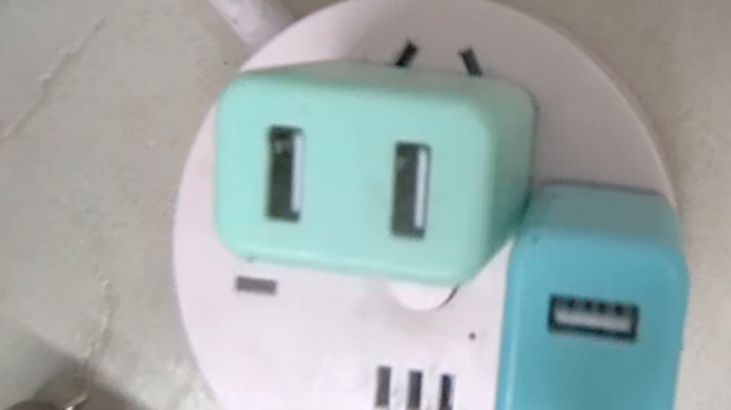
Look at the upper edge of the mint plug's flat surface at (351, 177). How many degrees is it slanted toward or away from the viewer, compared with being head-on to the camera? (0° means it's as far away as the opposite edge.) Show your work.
Normal (right, down, forward): [-0.31, 0.15, -0.94]
Result: Toward by 8°.
